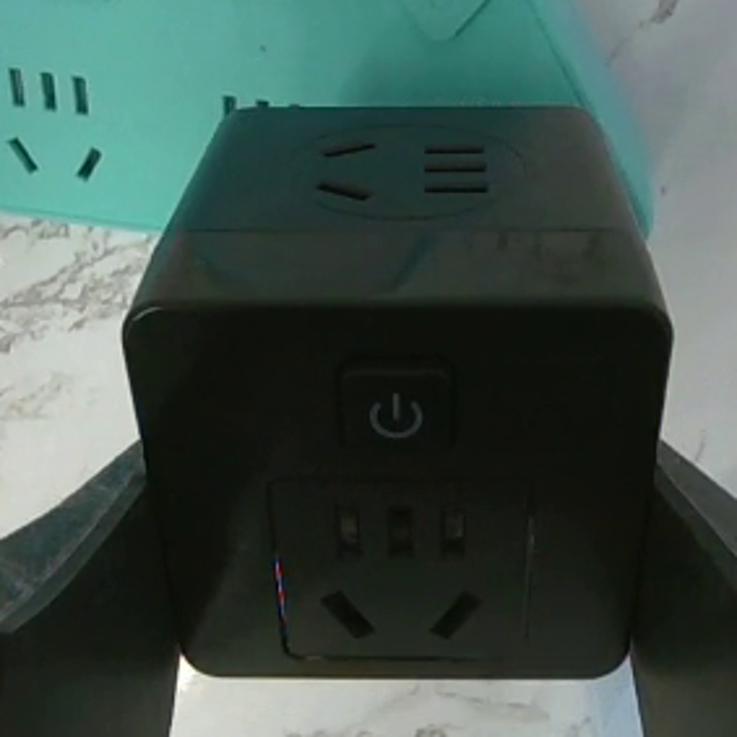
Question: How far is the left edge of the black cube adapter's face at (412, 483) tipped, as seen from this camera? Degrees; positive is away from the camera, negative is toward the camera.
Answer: 1

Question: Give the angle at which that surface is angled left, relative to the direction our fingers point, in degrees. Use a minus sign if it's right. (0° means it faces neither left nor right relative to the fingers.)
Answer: 1

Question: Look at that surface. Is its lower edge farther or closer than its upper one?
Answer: Farther

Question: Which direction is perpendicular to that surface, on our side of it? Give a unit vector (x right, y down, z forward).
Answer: [-0.05, 0.55, -0.83]

